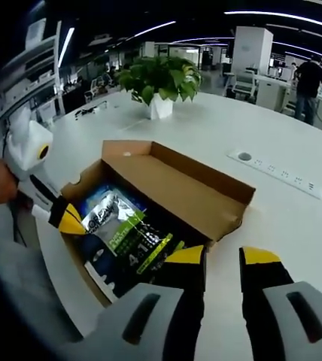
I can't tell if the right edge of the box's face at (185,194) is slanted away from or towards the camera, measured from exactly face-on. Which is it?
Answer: away
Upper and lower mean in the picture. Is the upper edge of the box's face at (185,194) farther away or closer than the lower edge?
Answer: farther away
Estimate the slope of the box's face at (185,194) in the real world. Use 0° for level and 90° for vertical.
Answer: 30°
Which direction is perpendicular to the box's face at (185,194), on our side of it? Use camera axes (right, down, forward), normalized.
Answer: [0.21, -0.90, -0.37]
